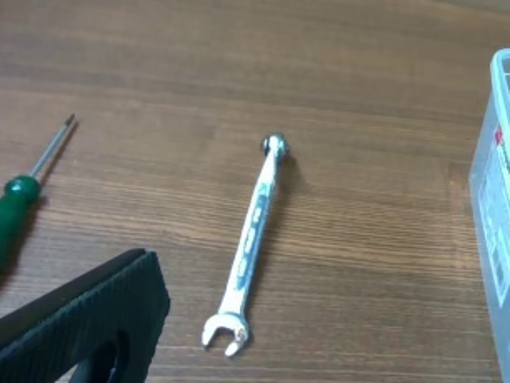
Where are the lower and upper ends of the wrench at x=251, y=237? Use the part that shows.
x=219, y=354 and x=279, y=133
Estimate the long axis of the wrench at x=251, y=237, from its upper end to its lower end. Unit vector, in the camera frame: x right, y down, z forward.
(-0.20, 0.75, -0.63)
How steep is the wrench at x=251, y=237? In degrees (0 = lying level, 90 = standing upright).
5 degrees
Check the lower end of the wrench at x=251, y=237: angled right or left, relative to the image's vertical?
left
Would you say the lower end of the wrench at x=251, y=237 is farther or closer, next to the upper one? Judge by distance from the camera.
closer
